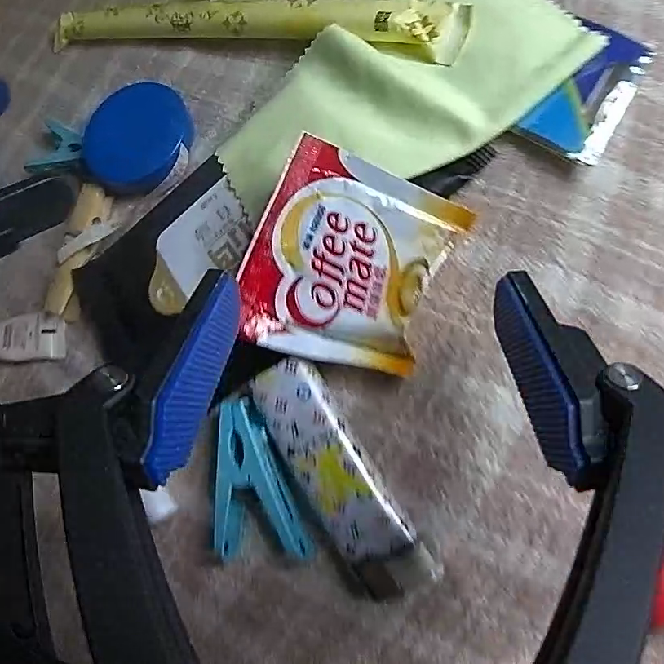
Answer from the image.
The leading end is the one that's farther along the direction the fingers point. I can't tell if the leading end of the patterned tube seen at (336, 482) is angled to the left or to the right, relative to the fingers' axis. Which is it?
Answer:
To the left.
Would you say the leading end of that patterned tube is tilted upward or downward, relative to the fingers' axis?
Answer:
Upward.
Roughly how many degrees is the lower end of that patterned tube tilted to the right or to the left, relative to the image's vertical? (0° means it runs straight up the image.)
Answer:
30 degrees to the right.
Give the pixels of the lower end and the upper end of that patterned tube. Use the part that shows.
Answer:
(406, 595) and (273, 362)
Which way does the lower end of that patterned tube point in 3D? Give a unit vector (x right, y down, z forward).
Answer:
x=0.44, y=0.85, z=-0.28
